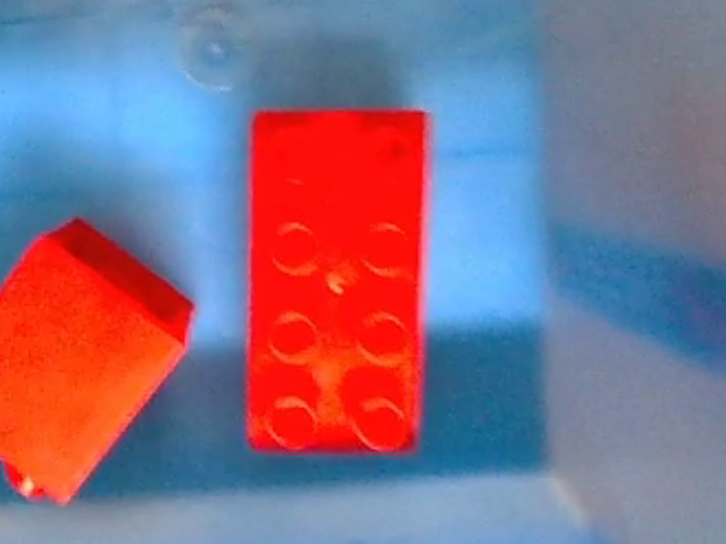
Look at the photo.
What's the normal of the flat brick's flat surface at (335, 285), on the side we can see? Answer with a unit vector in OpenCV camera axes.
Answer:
x=0.08, y=0.08, z=-0.99
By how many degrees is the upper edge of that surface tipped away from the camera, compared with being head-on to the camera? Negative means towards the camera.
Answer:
-6
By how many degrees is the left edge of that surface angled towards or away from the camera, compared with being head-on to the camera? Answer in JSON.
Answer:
{"direction": "towards", "degrees": 3}
